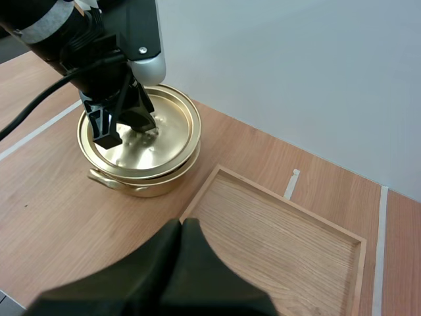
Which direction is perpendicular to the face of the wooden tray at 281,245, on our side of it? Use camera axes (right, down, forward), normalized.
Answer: x=0.12, y=-0.62, z=-0.78
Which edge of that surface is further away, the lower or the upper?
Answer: The upper edge
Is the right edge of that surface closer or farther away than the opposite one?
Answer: Farther away
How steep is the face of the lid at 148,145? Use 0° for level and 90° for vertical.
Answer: 7 degrees
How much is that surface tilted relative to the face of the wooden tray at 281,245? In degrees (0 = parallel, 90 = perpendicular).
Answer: 6 degrees
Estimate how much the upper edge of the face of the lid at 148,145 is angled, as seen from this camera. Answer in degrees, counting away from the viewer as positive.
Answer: 34
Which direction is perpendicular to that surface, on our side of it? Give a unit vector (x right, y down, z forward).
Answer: x=0.14, y=-0.53, z=-0.84
